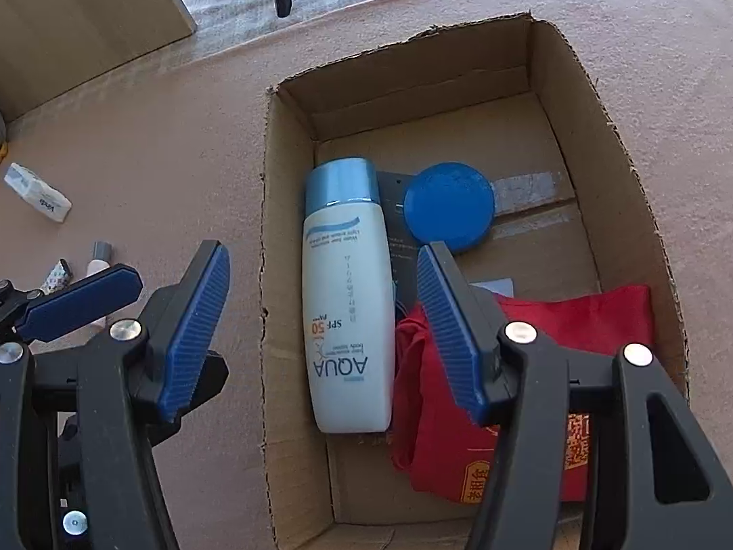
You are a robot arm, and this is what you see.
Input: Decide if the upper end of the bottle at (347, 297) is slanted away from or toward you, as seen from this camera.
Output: away
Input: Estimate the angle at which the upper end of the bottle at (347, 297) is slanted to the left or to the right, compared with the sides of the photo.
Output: 2 deg left
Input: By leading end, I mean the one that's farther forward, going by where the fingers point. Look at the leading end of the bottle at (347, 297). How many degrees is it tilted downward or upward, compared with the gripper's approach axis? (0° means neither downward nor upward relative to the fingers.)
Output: 41 deg up
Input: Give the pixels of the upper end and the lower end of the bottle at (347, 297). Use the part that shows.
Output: (340, 158) and (352, 433)
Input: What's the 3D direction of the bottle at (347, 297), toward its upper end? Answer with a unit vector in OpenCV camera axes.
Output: [-0.07, -0.96, 0.27]
